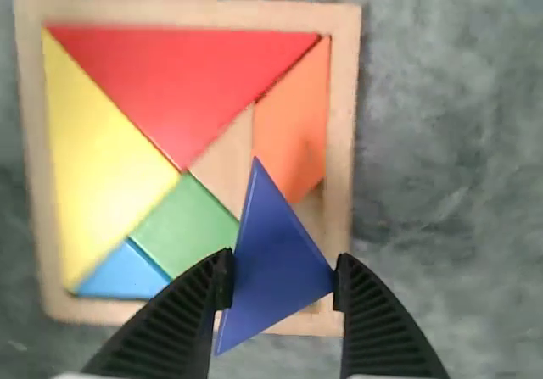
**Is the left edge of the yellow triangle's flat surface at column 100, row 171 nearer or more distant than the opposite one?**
more distant

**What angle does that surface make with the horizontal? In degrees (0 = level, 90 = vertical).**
1°

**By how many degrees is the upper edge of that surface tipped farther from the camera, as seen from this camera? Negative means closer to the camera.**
-8

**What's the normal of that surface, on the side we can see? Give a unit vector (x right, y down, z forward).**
x=-0.10, y=0.16, z=-0.98

